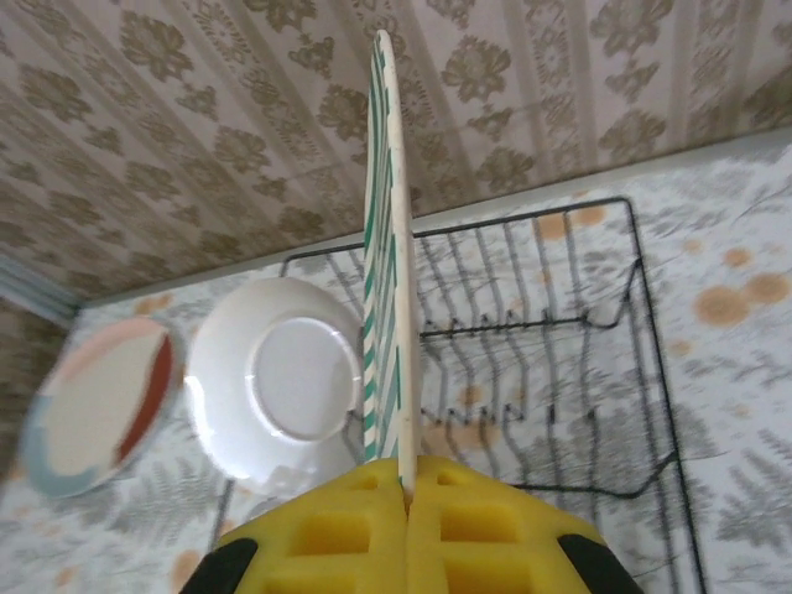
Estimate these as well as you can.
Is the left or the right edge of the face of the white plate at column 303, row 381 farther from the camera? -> the right edge
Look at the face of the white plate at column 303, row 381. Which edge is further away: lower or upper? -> the upper edge
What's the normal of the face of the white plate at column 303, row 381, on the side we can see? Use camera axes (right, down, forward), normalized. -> (0.60, -0.28, -0.75)
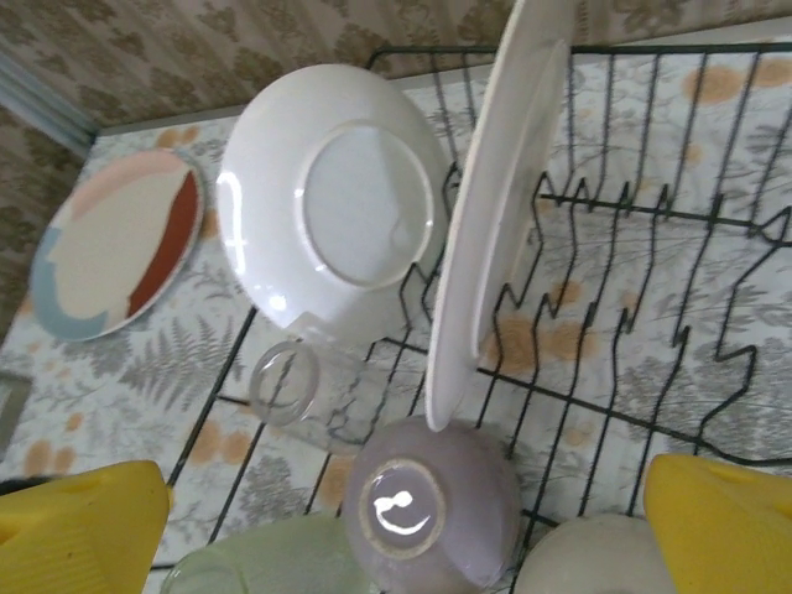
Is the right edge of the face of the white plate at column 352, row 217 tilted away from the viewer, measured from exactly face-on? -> yep
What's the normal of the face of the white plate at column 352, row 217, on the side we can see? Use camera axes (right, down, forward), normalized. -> (0.60, 0.07, -0.80)
